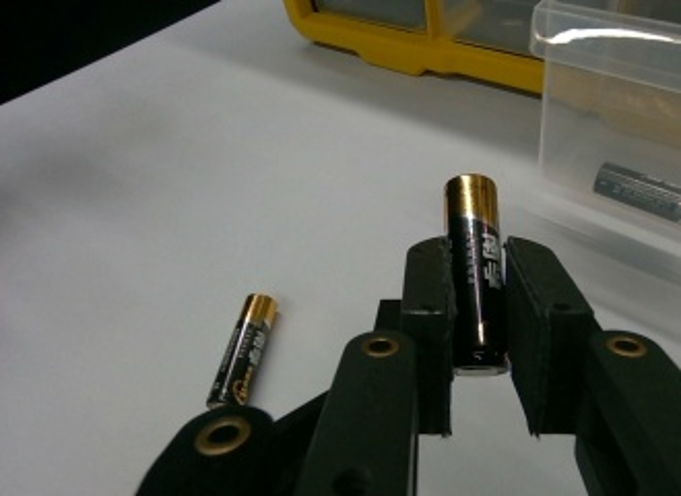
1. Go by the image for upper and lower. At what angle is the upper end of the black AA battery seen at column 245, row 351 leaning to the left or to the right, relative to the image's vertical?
20° right
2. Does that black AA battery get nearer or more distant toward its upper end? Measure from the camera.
more distant
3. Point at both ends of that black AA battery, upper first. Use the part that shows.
column 265, row 295 and column 223, row 411
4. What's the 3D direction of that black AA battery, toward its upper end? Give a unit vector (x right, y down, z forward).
[0.22, -0.81, 0.54]
